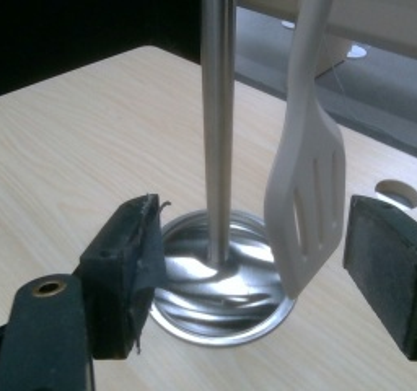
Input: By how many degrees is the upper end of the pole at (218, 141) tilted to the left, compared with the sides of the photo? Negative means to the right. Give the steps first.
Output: Ends: upper (217, 0); lower (219, 268)
Result: 0
